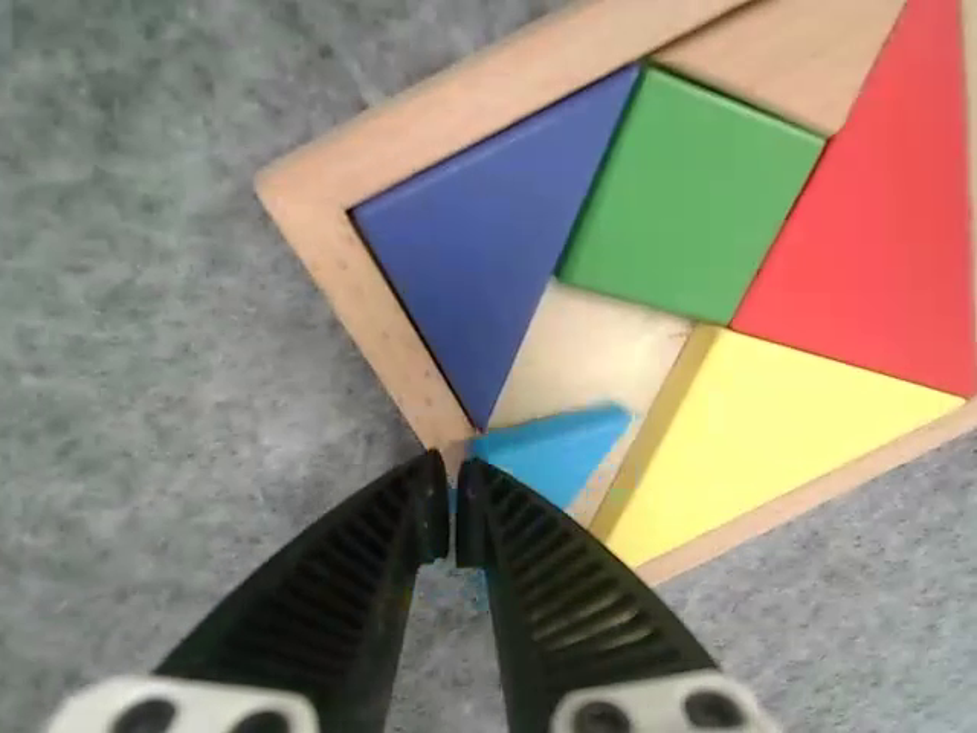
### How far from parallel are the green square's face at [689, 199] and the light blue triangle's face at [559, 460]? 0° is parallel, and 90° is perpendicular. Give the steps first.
Normal (right, down, forward): [0.22, 0.47, -0.86]
Other normal: [0.24, 0.54, -0.81]
Result: 5°

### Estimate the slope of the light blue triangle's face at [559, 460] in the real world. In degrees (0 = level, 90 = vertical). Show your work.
Normal (right, down, forward): [0.24, 0.54, -0.81]
Up: [0.22, 0.46, -0.86]
Result: 6°

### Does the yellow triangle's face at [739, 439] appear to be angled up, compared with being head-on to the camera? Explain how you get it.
Normal (right, down, forward): [0.22, 0.47, -0.86]
Result: no

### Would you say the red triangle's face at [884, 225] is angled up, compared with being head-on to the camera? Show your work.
Normal (right, down, forward): [0.23, 0.45, -0.87]
Result: no

